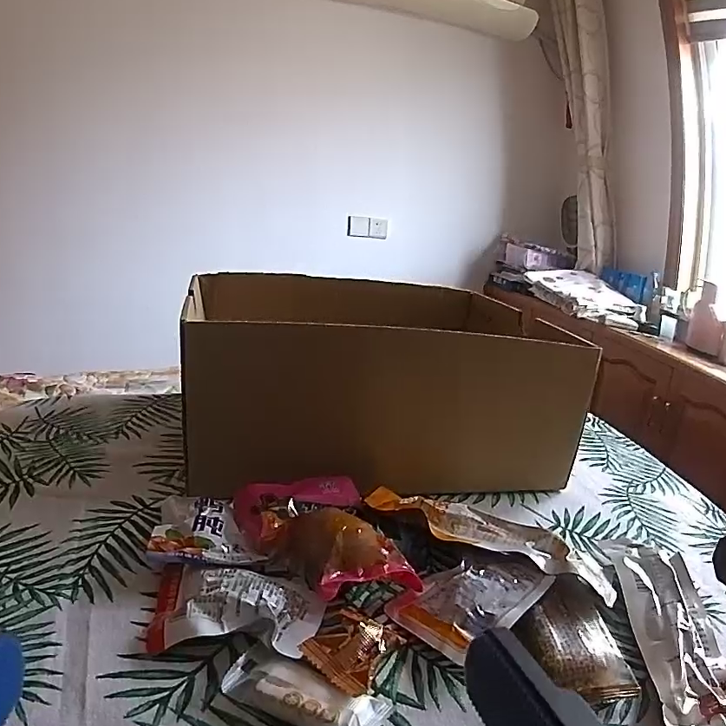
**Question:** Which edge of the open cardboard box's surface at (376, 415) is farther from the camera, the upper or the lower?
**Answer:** The lower edge

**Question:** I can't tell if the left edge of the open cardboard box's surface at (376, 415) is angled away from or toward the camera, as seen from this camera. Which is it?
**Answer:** Toward the camera

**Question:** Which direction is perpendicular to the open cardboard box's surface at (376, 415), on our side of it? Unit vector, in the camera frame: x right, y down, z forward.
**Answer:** (0.26, 0.33, -0.91)

